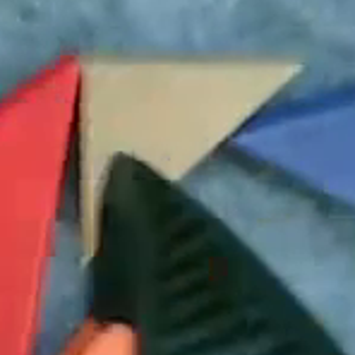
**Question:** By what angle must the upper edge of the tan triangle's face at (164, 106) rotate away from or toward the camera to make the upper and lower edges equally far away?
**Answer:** turn it 22° away from the camera

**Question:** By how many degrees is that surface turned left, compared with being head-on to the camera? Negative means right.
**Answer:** -8

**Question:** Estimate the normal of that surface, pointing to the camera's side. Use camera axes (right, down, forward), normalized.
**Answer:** (0.14, 0.42, -0.90)

